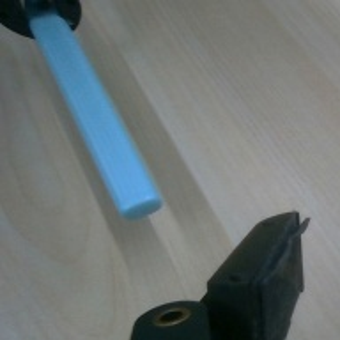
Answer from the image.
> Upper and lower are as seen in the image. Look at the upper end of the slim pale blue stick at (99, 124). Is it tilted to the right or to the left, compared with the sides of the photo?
left
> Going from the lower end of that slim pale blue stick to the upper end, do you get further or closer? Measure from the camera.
further
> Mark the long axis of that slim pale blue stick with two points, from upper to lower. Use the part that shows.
(40, 12) and (145, 215)
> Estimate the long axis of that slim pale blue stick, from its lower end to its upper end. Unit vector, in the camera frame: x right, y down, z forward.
[-0.34, -0.69, 0.64]
